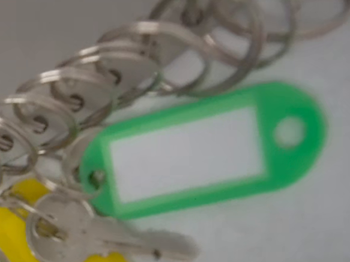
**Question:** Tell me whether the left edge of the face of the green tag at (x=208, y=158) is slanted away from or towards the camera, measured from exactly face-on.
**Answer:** Towards.

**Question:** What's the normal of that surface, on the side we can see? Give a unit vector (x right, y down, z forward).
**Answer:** [0.18, -0.10, -0.98]

